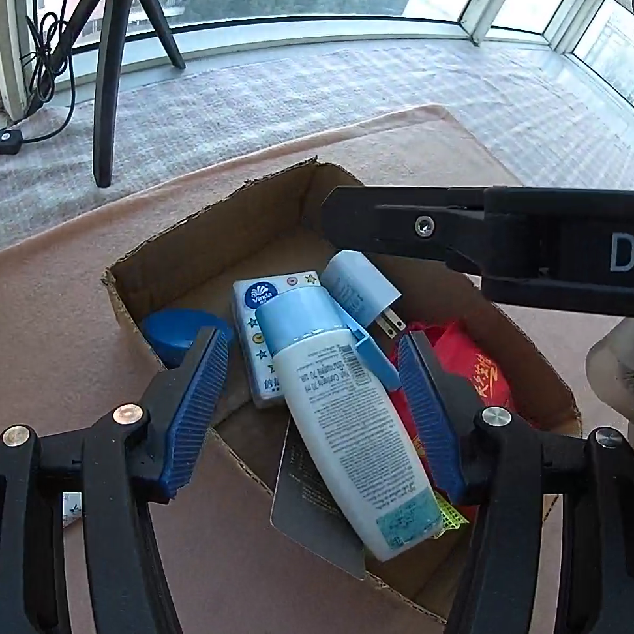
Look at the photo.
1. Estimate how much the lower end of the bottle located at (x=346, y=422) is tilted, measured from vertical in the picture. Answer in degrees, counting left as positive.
-26
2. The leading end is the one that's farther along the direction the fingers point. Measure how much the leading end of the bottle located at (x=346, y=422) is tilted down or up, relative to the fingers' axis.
38° up.
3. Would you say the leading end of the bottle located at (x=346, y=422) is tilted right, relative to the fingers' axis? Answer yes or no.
No.
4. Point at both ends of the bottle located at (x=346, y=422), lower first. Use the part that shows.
(x=411, y=548) and (x=286, y=291)
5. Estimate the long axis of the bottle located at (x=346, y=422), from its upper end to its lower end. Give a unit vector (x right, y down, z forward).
[0.40, 0.84, -0.36]
